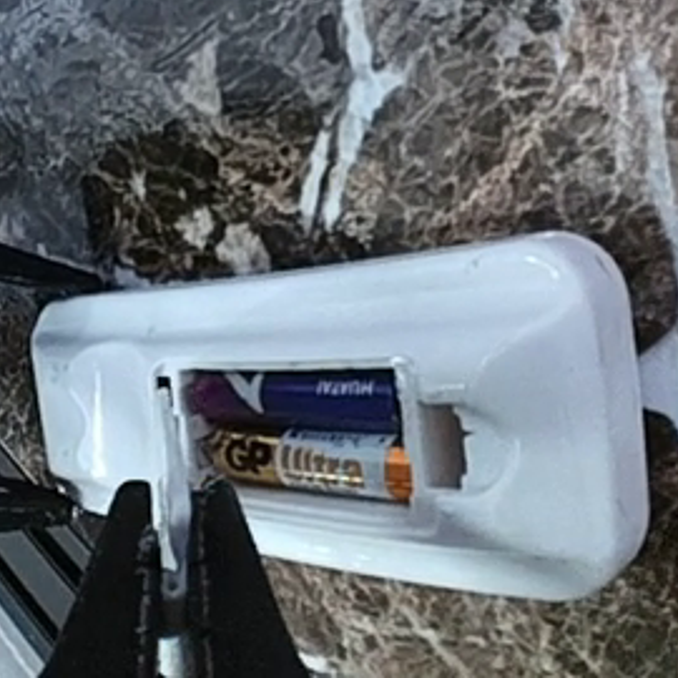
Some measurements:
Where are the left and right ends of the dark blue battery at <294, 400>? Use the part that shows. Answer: <186, 398> and <401, 398>
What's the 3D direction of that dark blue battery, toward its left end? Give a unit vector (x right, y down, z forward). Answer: [-0.78, 0.05, 0.62]
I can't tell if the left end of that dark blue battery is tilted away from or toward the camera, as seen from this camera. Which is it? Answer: away
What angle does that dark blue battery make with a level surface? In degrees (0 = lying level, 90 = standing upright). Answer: 2 degrees
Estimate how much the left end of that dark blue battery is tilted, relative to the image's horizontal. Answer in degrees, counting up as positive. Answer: 0
